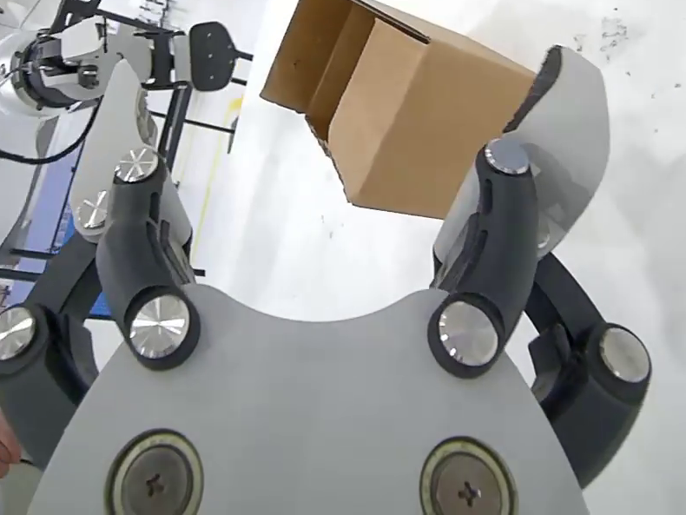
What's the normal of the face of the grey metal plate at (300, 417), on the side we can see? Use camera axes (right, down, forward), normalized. [0.04, -0.61, -0.79]
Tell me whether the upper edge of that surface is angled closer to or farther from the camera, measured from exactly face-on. Farther from the camera
